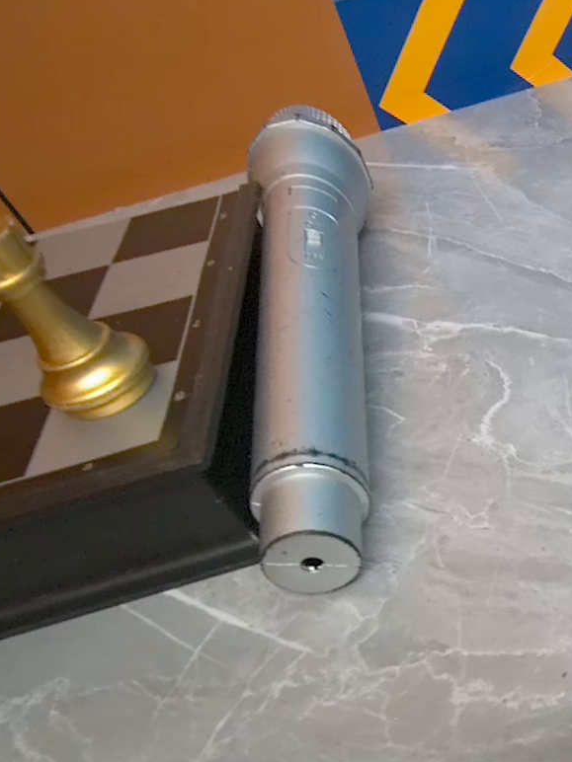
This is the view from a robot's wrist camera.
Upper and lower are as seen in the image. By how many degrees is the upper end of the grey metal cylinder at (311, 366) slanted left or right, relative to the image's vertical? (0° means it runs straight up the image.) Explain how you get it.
Ends: upper (300, 105); lower (321, 592)
Result: left by 2°
